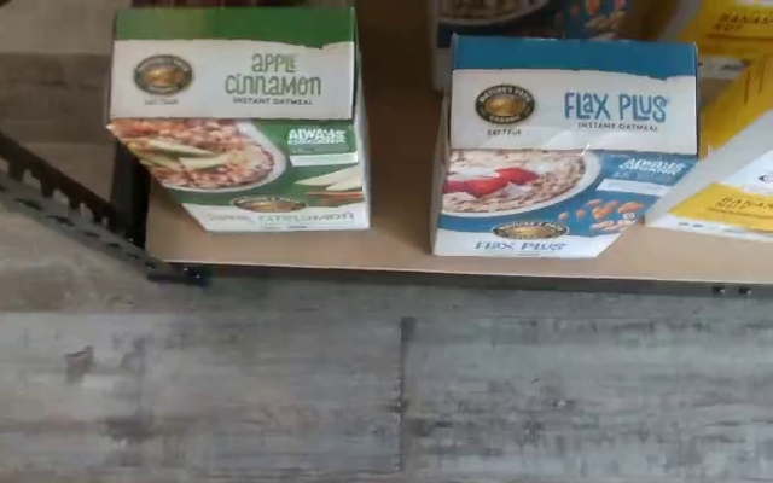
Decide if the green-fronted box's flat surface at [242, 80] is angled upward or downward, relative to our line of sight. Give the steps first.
Normal (right, down, forward): (-0.01, -0.24, -0.97)
Result: up
